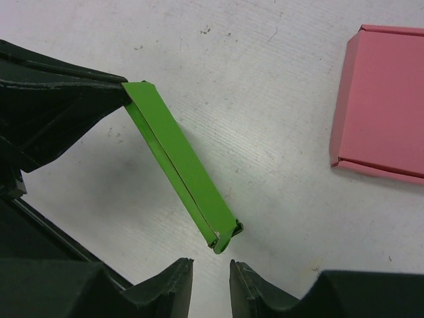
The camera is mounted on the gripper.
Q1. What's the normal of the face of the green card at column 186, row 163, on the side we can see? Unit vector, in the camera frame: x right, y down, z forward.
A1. x=0.51, y=-0.42, z=-0.75

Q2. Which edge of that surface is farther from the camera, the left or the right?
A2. The right edge

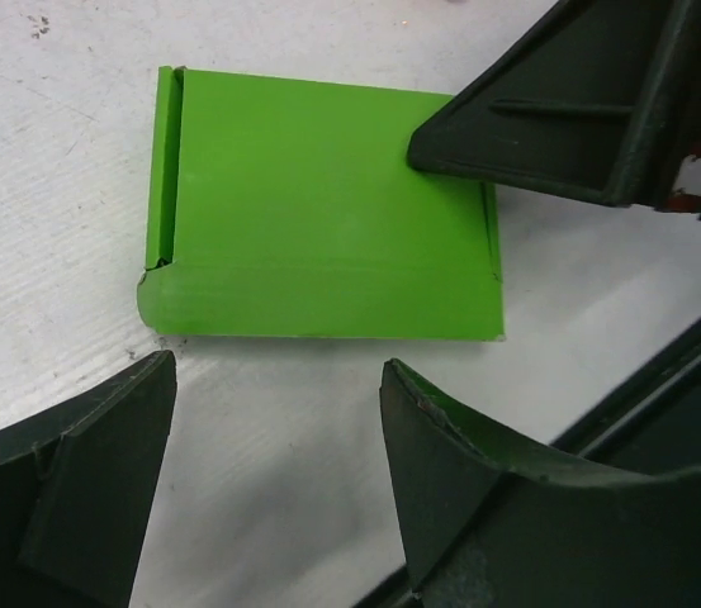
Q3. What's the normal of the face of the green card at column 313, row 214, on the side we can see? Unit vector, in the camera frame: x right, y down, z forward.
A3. x=0.28, y=-0.23, z=-0.93

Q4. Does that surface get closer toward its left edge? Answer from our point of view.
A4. Yep

